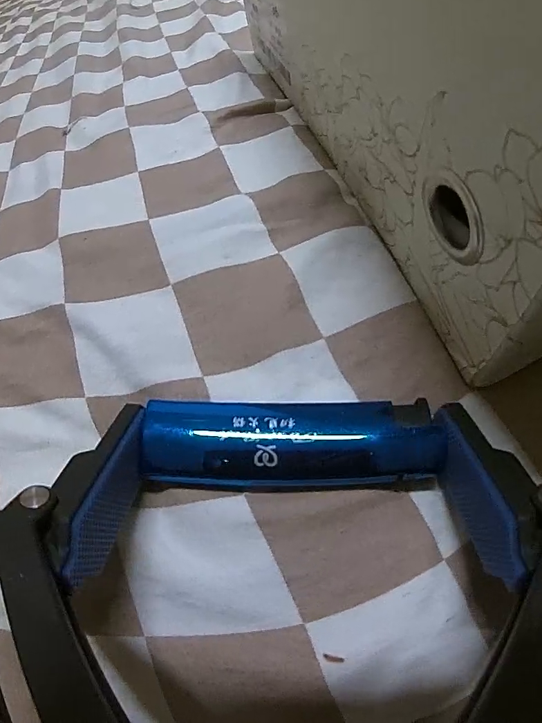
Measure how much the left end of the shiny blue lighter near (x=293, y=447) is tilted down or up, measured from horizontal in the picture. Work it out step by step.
Ends: left (x=140, y=442); right (x=447, y=439)
Result: 0 deg.

